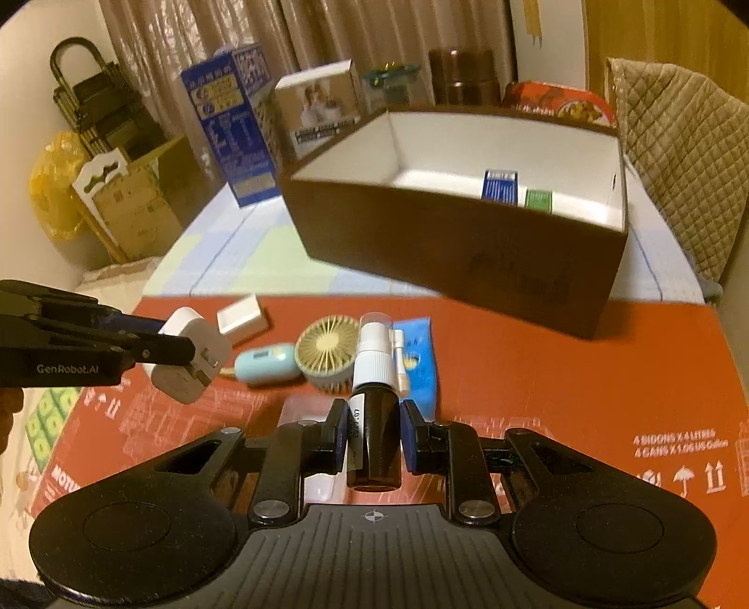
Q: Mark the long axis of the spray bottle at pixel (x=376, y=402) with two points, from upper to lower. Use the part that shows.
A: (x=381, y=313) and (x=371, y=491)
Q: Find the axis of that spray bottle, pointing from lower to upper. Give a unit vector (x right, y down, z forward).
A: [0.05, -0.65, 0.75]
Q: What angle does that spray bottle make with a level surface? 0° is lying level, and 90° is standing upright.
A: 6°
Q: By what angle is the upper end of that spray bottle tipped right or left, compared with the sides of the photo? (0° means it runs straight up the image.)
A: 3° right
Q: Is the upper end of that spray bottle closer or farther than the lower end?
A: farther
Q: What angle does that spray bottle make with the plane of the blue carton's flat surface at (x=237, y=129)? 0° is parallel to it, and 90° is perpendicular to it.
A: 80°
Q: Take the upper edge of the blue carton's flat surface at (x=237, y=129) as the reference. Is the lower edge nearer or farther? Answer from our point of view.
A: farther
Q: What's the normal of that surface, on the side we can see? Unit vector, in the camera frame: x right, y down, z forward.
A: [0.11, 0.71, -0.69]
